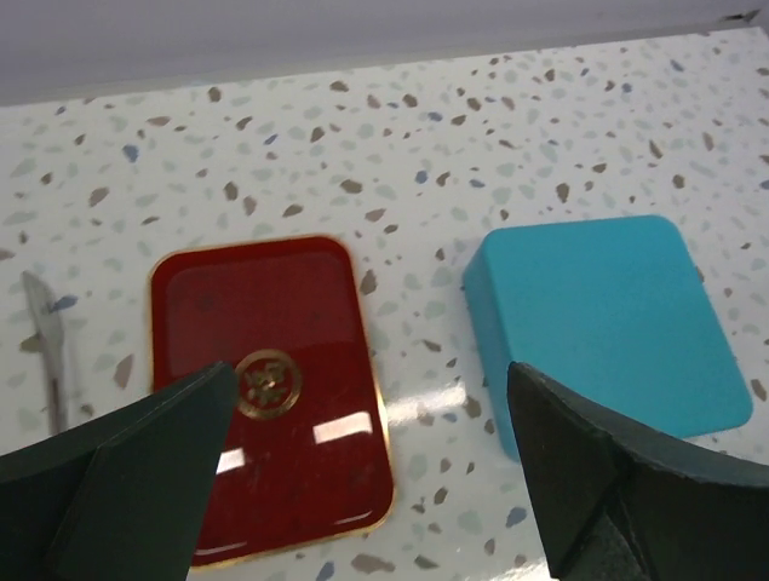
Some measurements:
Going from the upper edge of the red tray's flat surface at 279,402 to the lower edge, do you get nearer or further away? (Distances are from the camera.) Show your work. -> Normal (right, down, forward): (0.09, -0.38, -0.92)
Result: Nearer
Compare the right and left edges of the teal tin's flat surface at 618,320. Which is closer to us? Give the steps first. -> Normal (right, down, forward): (0.10, -0.34, -0.93)
Result: Left
